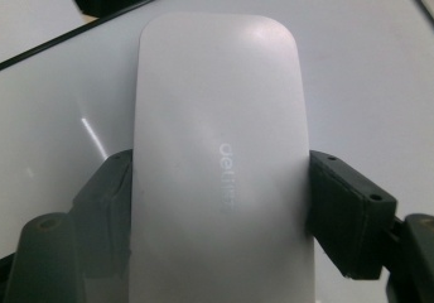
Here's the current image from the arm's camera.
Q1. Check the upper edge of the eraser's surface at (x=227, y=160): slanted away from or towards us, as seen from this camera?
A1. away from us

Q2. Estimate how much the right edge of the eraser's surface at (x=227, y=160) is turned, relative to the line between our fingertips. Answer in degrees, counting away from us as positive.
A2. 3

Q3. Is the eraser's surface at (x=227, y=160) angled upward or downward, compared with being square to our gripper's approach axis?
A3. upward

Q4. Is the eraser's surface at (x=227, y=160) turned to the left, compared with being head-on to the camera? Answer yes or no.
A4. no

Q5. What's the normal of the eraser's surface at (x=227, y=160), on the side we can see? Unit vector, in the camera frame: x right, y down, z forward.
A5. x=0.14, y=-0.22, z=-0.97

